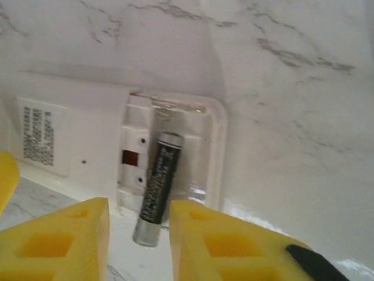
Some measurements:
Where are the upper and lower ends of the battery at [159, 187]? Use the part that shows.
[174, 133] and [143, 245]

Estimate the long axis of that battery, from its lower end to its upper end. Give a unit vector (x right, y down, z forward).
(0.28, -0.95, -0.13)

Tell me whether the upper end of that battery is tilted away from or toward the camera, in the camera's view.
toward

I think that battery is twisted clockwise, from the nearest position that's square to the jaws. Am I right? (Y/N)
Y

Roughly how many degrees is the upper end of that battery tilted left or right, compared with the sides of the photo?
right by 16 degrees

